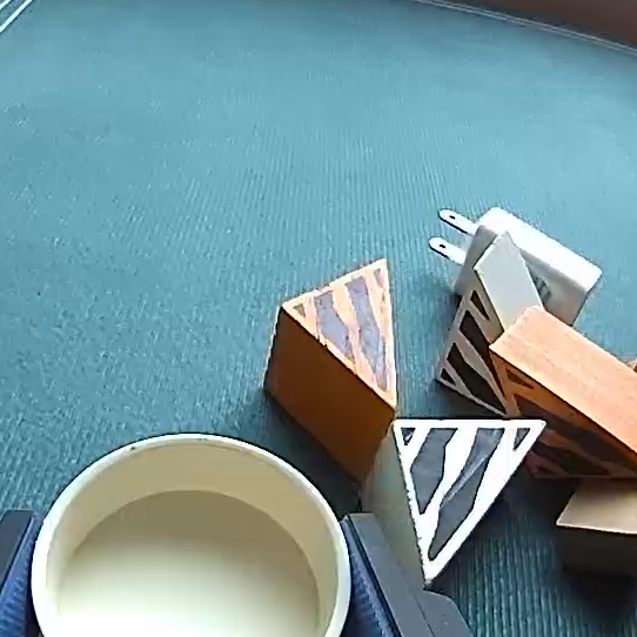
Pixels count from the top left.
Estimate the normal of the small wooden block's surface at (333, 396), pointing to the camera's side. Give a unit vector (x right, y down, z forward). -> x=-0.71, y=0.33, z=-0.63
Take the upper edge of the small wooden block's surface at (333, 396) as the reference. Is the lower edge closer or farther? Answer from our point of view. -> Farther
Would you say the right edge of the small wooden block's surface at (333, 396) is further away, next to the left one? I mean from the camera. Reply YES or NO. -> NO
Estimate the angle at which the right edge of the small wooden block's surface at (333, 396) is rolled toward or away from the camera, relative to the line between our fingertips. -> 54° toward the camera
